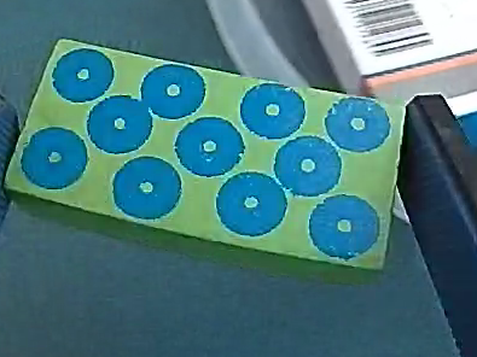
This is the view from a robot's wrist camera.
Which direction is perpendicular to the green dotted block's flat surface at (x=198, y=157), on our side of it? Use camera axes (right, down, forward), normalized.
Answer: x=0.00, y=-0.27, z=-0.96
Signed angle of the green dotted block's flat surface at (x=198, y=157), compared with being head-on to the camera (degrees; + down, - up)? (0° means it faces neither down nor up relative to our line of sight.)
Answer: -17
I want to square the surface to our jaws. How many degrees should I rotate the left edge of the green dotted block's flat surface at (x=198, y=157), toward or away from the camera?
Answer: turn it 2° toward the camera
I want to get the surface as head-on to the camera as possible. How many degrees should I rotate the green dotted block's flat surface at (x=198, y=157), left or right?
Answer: turn it 3° right
